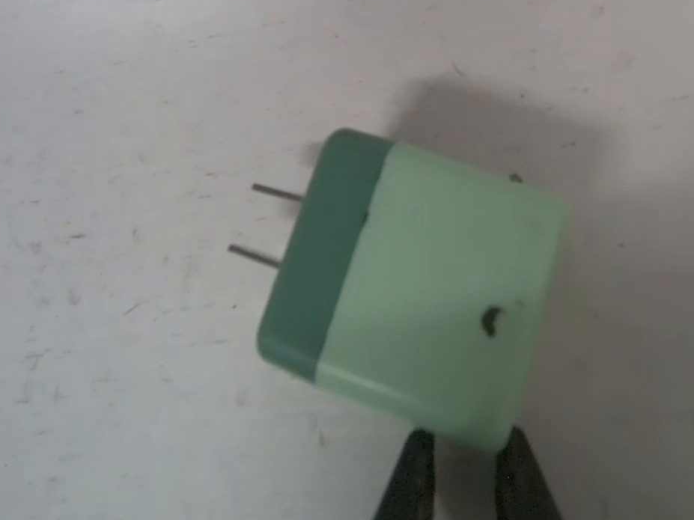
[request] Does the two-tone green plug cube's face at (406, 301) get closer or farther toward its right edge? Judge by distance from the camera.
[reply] closer
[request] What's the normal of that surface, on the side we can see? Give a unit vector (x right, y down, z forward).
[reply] x=-0.35, y=-0.01, z=-0.94
